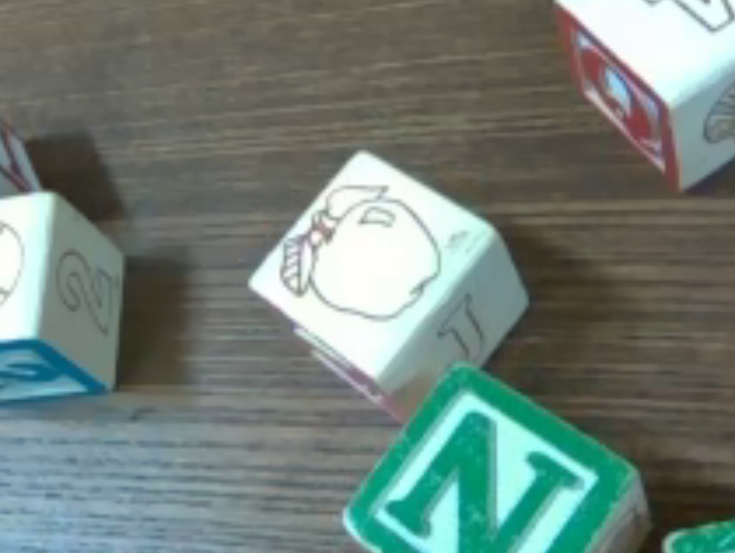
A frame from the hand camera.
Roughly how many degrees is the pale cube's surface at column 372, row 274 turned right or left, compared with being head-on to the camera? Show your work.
Normal (right, down, forward): x=-0.27, y=-0.41, z=-0.87
Result: 17 degrees left
